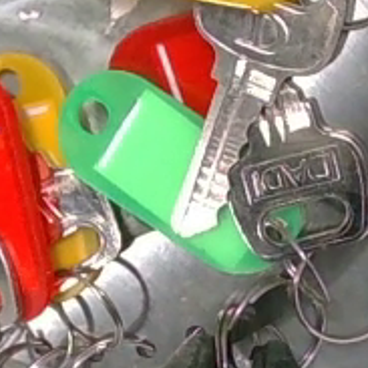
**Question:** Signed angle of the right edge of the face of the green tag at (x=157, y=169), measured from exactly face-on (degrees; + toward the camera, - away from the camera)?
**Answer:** 9

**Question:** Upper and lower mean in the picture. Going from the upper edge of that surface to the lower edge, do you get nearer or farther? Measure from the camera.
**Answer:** farther

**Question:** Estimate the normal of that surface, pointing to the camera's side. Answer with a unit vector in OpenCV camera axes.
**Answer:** (-0.12, 0.18, -0.98)

